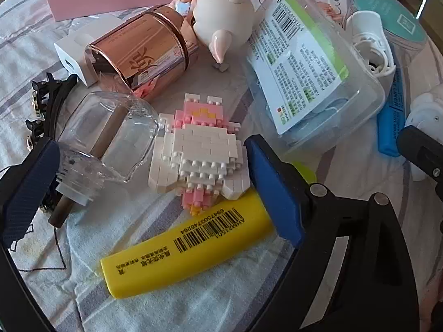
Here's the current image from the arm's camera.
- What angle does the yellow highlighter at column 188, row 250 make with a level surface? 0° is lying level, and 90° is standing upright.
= 3 degrees
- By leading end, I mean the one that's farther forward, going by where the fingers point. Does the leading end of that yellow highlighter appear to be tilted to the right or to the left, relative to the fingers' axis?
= to the right
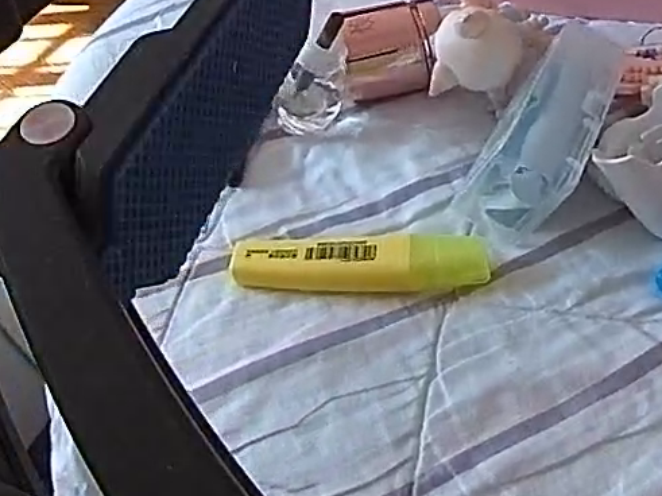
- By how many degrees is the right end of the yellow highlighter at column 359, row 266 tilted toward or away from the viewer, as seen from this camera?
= toward the viewer by 14 degrees
